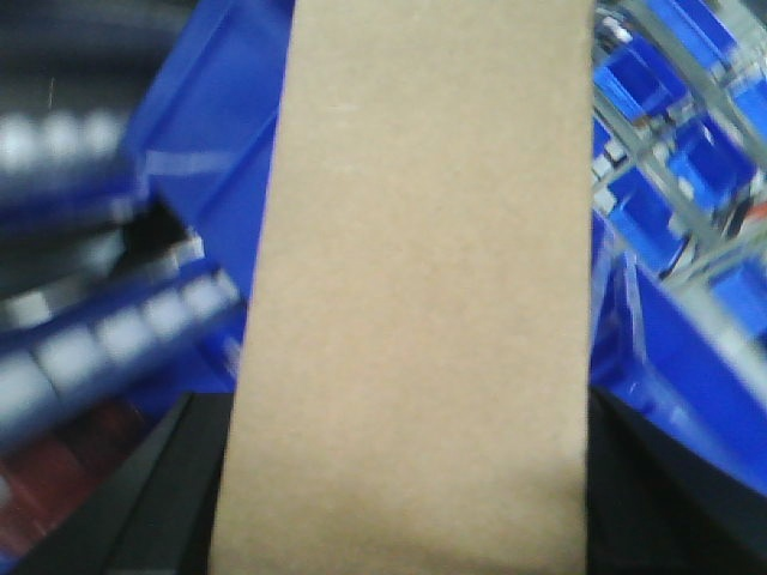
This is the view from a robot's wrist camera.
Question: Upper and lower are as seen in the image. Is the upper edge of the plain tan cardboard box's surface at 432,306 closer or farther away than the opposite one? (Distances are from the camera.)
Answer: Farther away.

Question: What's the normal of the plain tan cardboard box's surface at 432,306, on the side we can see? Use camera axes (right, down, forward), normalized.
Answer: [-0.08, -0.20, -0.98]

